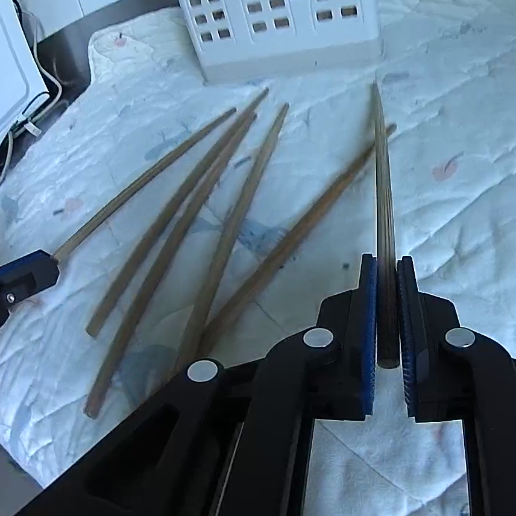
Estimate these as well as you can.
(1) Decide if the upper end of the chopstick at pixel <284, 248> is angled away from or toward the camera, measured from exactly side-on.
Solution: away
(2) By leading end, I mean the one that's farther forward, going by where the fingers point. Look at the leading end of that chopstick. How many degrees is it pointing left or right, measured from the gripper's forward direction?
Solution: right by 34 degrees
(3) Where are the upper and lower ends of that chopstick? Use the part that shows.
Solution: <375, 145> and <197, 352>
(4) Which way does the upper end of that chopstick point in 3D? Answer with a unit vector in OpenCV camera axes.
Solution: [0.64, -0.72, 0.27]
